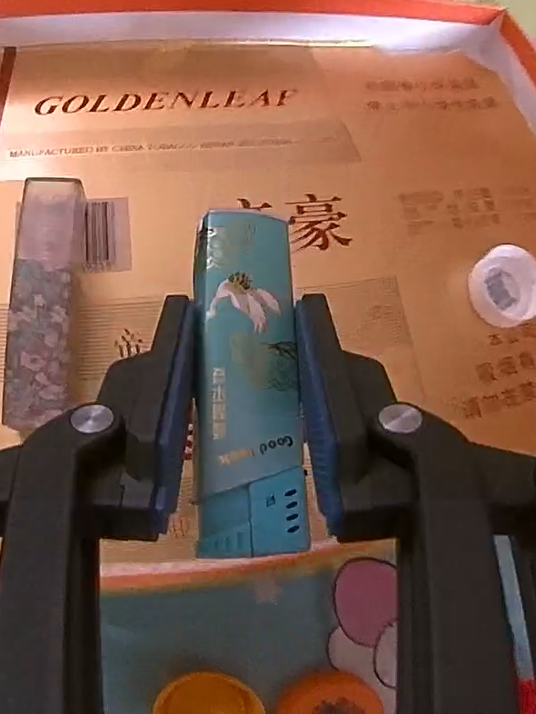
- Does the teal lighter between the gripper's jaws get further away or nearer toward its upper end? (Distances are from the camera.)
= further away
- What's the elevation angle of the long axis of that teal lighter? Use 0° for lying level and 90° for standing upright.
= 5°
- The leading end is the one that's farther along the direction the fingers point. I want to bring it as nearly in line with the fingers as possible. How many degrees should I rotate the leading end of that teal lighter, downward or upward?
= turn it down by 41°
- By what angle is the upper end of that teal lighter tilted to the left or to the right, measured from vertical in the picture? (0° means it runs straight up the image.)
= left by 3°
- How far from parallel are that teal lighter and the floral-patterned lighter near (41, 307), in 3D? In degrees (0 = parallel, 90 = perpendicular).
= 1°
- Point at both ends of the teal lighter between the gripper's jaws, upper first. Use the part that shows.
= (241, 208) and (257, 557)
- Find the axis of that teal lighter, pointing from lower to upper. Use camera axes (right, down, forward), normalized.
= [-0.06, -0.97, 0.25]
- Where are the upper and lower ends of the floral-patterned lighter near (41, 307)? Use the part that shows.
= (57, 176) and (33, 437)
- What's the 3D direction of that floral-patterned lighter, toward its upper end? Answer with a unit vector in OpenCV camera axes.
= [-0.07, -0.97, 0.23]
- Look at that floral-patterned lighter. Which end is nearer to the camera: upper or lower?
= lower
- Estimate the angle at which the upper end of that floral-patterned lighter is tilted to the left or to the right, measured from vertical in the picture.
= right by 5°
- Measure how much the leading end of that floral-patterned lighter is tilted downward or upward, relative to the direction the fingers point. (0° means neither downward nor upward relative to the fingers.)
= up by 42°
